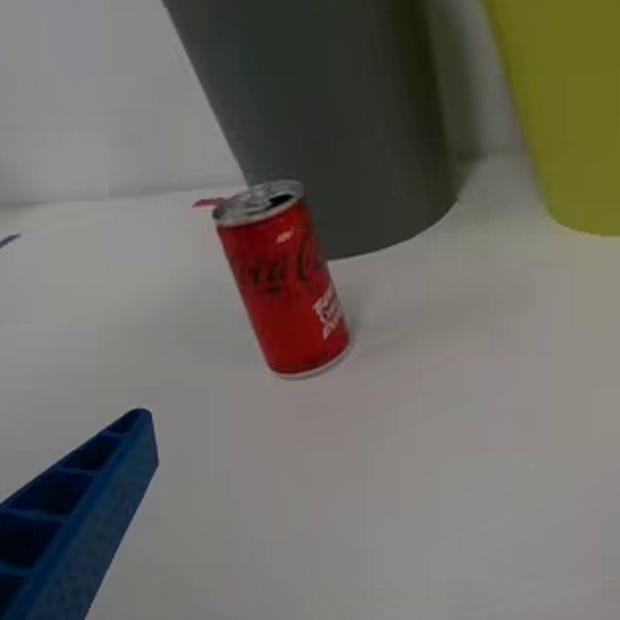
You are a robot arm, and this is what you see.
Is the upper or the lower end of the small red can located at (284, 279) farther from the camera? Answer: Lower.
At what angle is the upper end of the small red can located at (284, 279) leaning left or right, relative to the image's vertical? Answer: Left by 17°.
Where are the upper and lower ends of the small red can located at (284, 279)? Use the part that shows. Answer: (256, 185) and (313, 374)
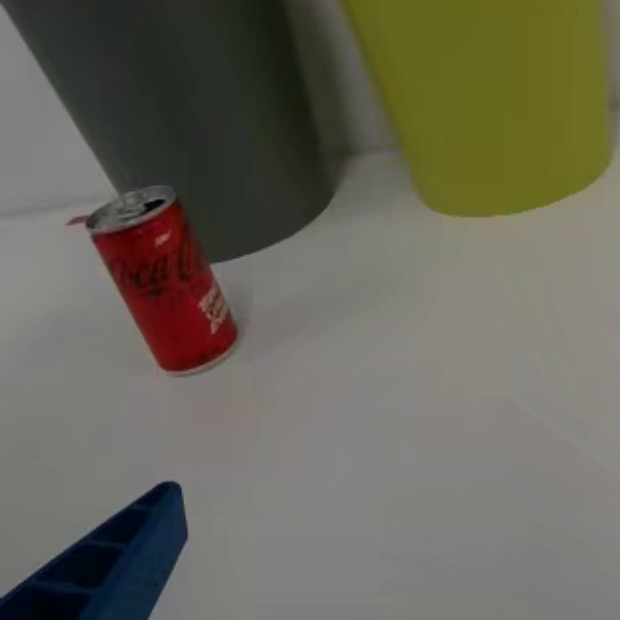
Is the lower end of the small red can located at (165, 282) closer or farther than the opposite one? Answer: Farther.
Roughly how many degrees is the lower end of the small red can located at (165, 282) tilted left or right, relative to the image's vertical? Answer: Right by 26°.
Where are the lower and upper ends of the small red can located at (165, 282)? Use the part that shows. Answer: (207, 366) and (123, 194)
